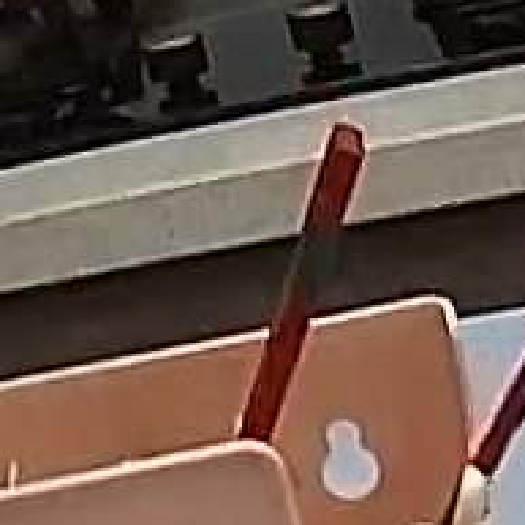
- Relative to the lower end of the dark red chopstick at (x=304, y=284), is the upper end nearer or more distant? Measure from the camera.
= Nearer.
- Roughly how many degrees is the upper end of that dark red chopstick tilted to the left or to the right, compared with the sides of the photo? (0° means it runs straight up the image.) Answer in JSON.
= {"direction": "right", "degrees": 18}
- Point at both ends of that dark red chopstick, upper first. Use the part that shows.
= (x=354, y=126) and (x=252, y=443)
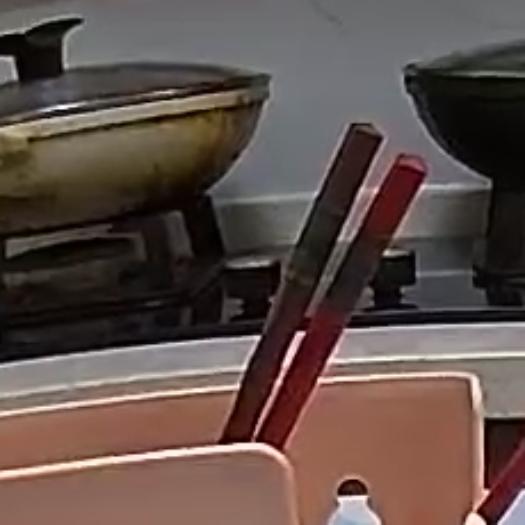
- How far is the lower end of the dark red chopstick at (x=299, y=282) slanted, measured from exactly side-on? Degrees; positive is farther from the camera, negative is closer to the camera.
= 12
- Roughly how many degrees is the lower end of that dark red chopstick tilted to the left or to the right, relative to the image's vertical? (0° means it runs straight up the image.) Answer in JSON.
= {"direction": "left", "degrees": 23}
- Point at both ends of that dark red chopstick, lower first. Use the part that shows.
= (x=235, y=444) and (x=368, y=123)
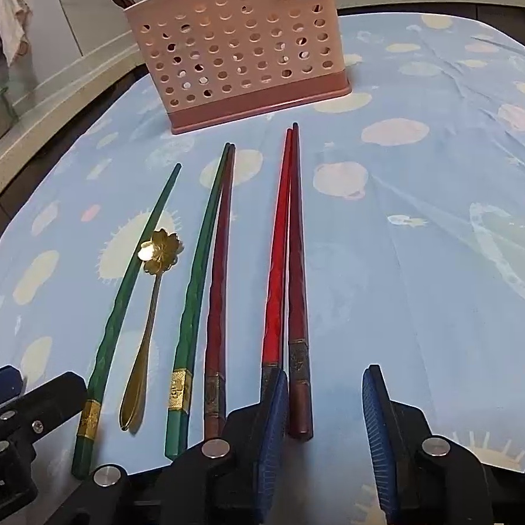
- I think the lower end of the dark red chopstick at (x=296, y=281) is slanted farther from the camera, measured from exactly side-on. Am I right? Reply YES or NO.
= NO
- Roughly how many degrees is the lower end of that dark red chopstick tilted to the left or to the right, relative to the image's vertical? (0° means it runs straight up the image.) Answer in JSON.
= {"direction": "right", "degrees": 1}
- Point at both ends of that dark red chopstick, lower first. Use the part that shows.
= (x=302, y=440) and (x=295, y=123)
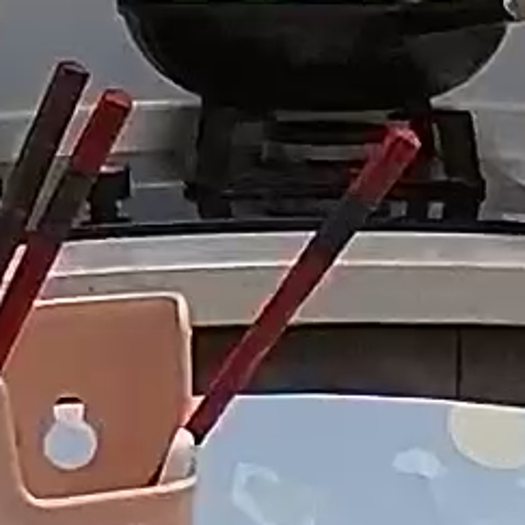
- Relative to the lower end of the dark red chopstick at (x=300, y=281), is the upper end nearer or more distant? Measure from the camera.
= Nearer.
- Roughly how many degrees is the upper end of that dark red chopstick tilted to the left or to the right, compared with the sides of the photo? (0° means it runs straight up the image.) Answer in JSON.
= {"direction": "right", "degrees": 36}
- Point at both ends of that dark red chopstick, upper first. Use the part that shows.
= (x=413, y=130) and (x=189, y=436)
